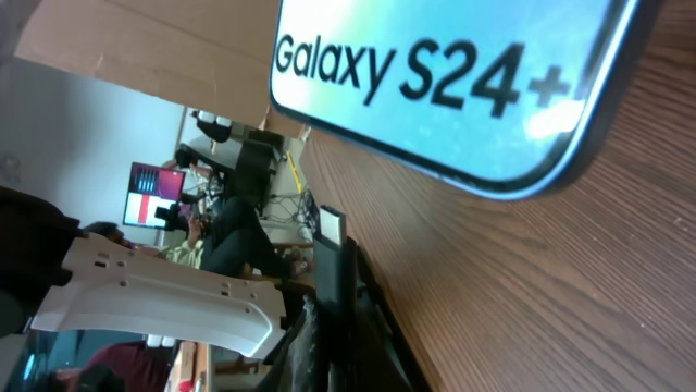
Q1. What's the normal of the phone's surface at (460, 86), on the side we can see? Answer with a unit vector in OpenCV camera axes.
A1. x=-0.76, y=-0.02, z=-0.65

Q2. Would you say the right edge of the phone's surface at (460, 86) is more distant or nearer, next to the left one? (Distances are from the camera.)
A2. Nearer.

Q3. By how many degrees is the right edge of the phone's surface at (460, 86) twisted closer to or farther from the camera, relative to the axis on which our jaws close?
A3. 50 degrees closer to the camera.

